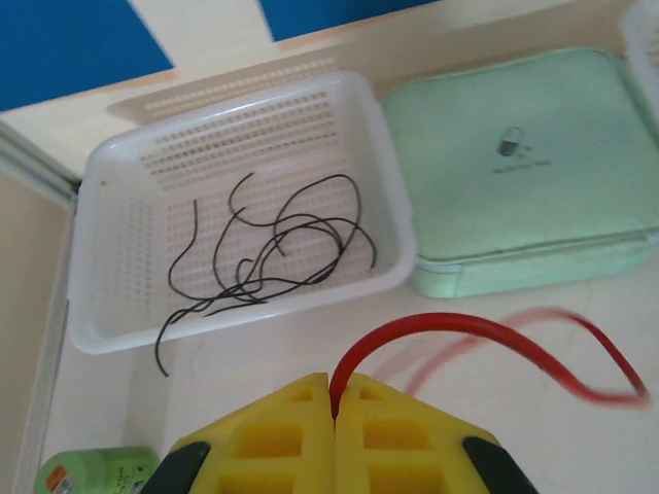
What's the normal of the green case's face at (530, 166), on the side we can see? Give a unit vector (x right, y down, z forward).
x=-0.20, y=-0.40, z=-0.89

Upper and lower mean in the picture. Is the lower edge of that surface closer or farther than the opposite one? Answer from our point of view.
closer

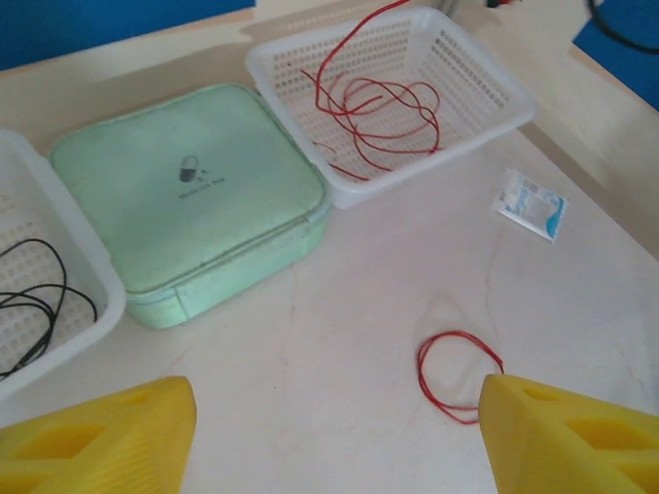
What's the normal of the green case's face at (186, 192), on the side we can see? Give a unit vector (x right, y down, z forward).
x=0.16, y=-0.48, z=-0.86

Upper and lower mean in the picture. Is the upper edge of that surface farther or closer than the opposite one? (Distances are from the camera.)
farther

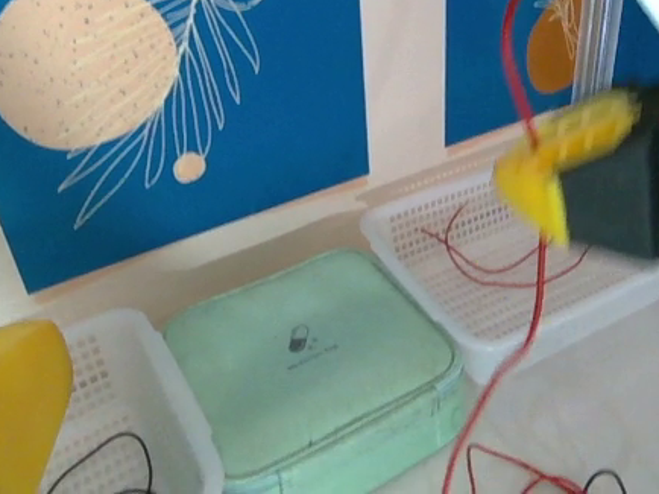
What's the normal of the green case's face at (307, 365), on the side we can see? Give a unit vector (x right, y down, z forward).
x=-0.08, y=-0.80, z=-0.60

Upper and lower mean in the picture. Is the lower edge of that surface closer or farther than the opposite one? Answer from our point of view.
closer

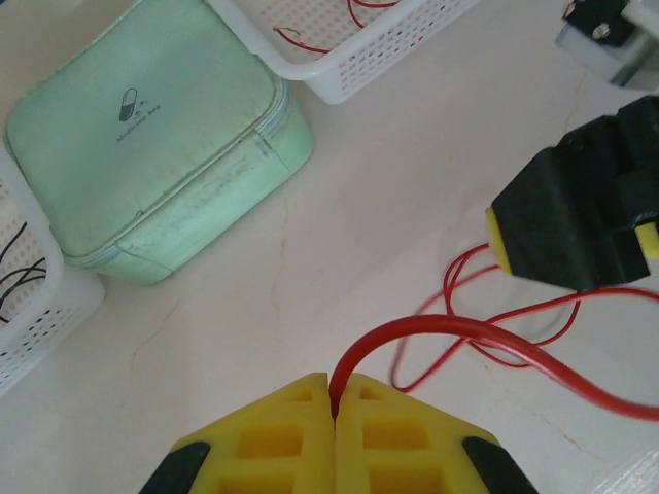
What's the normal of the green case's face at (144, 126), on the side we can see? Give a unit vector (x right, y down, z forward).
x=-0.24, y=-0.29, z=-0.93

